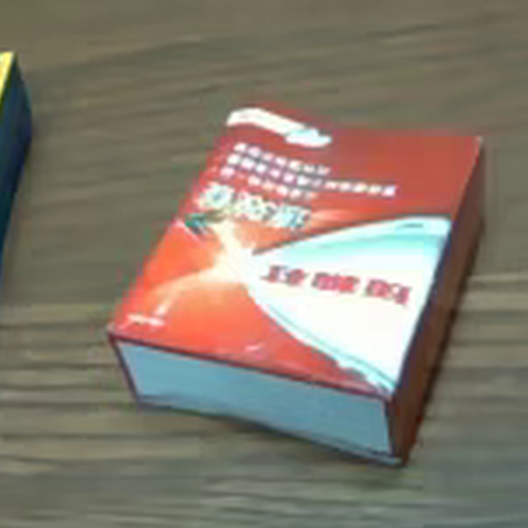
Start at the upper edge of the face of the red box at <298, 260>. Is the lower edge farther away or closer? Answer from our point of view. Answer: closer
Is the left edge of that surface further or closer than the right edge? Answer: further
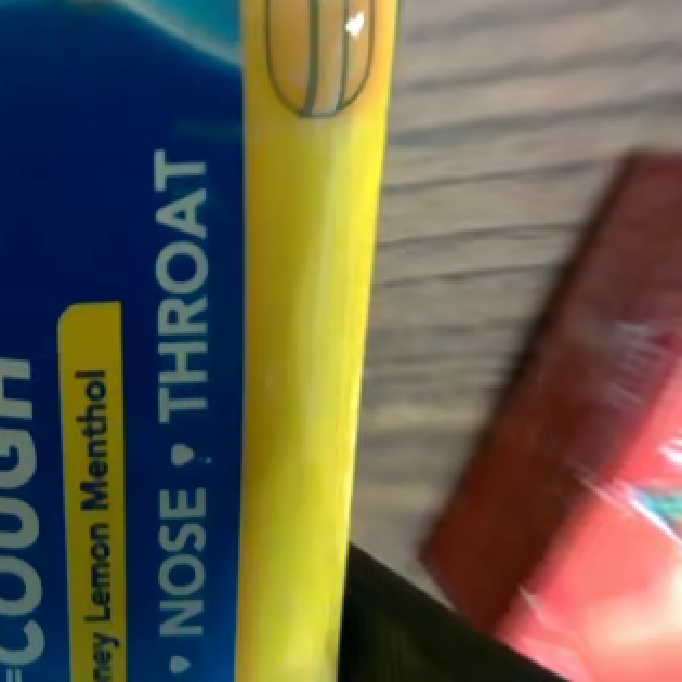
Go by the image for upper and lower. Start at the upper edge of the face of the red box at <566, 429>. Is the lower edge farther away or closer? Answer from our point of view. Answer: closer
